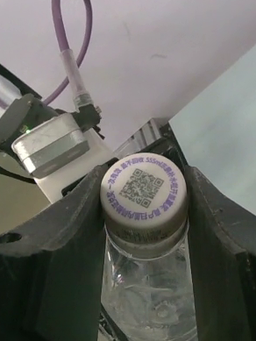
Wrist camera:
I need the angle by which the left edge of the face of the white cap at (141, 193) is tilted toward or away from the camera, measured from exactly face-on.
2 degrees away
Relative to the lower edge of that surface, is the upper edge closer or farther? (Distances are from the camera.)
farther
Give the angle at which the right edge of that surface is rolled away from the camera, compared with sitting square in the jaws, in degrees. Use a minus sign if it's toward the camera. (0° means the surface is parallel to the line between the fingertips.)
0
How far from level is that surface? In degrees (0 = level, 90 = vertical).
41 degrees
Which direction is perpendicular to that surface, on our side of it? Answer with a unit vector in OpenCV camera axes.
(-0.07, -0.54, -0.84)
